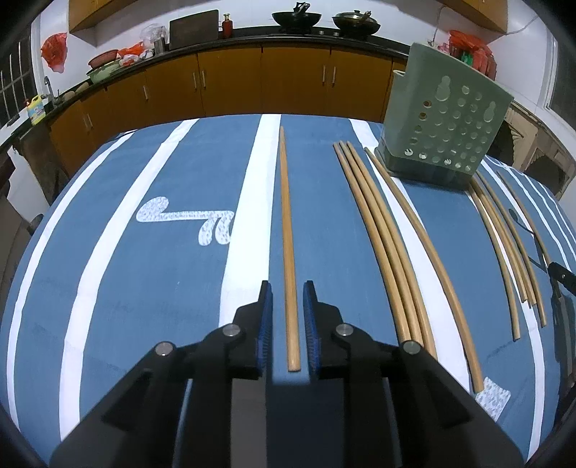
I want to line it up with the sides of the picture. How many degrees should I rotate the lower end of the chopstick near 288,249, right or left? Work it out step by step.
Ends: lower 294,371; upper 281,126
Result: turn it 3° left

